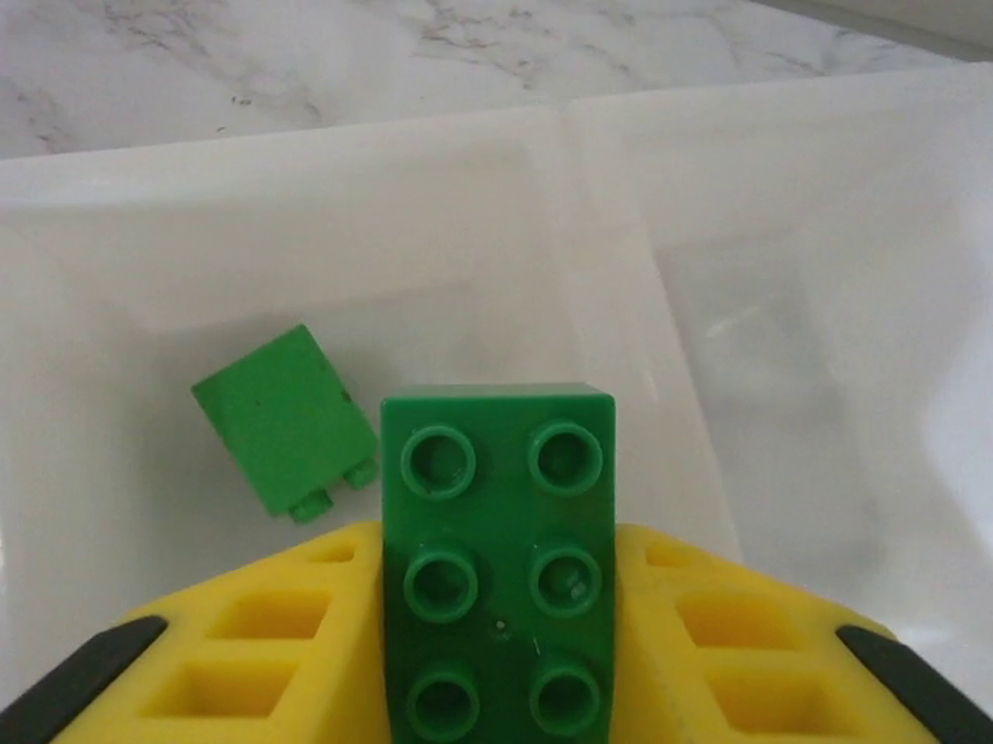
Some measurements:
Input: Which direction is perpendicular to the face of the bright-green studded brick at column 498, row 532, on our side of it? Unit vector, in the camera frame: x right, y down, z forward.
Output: [0.02, -0.01, -1.00]
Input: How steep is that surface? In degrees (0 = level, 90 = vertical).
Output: 15 deg
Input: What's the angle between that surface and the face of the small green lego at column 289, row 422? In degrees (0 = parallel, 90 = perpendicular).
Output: 15 deg
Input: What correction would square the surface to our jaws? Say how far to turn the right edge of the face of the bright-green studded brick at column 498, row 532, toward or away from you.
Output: turn it toward me by 2 deg
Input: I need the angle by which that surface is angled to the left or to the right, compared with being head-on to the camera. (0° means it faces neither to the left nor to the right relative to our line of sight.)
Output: to the right by 1 deg
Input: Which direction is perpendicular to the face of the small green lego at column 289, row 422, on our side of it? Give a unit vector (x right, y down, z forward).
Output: [0.19, -0.21, -0.96]
